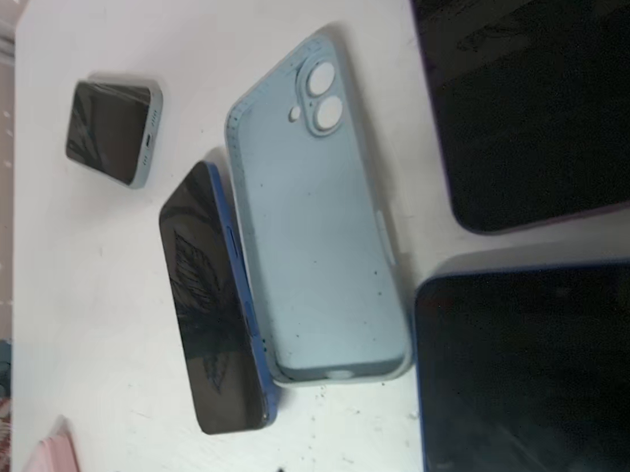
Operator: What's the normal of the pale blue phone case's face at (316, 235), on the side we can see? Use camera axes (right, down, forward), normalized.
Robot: (-0.54, -0.10, -0.84)
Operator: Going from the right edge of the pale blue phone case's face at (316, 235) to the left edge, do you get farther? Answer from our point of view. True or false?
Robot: True
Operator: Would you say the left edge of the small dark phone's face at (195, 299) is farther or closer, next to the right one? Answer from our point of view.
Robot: Farther
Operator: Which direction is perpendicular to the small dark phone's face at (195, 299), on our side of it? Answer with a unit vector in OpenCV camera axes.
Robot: (-0.60, -0.05, -0.80)
